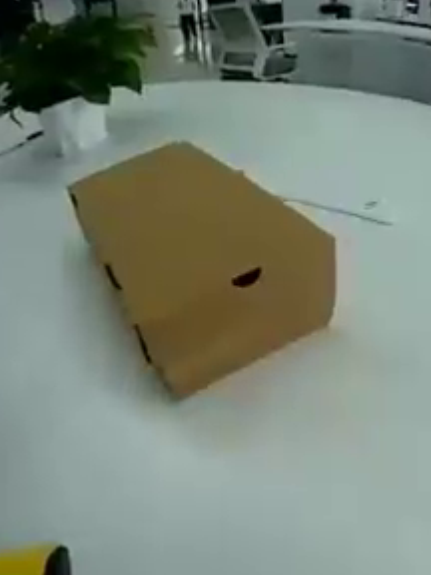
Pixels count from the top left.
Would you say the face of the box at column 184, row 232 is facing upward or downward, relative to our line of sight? Upward
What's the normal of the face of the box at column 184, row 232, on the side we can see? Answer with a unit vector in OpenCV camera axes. [-0.16, -0.76, -0.63]
